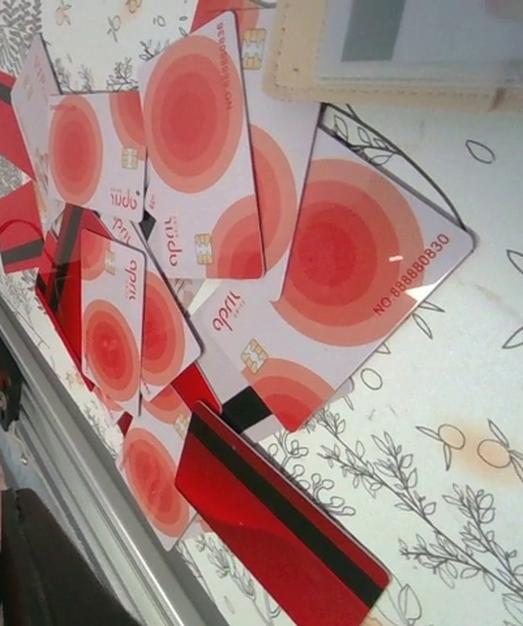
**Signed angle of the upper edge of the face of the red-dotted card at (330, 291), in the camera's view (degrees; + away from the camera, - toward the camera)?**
-14

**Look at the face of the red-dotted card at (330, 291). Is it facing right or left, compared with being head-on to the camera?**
left

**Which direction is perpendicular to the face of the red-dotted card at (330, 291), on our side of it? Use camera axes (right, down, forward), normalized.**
(-0.71, 0.20, -0.68)

